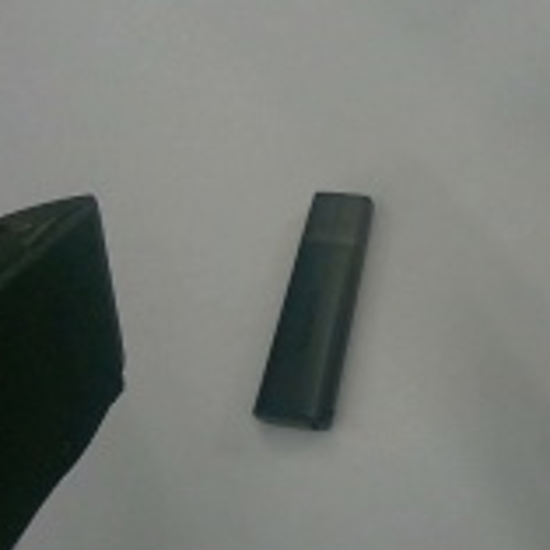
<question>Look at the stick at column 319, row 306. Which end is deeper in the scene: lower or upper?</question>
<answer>upper</answer>
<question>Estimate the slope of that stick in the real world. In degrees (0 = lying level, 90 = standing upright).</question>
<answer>1 degree</answer>
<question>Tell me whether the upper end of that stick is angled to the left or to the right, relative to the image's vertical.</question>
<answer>right</answer>
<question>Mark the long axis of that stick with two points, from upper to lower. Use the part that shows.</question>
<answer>column 345, row 191 and column 291, row 426</answer>
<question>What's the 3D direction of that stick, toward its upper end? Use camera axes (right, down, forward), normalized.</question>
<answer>(0.23, -0.89, 0.39)</answer>
